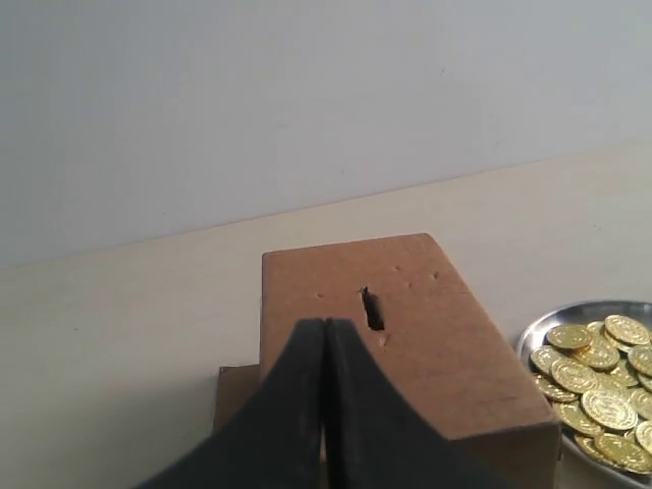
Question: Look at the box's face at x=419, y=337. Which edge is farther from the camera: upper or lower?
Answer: the upper edge

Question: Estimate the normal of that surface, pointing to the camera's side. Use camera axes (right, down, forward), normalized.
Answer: [-0.09, -0.88, -0.47]

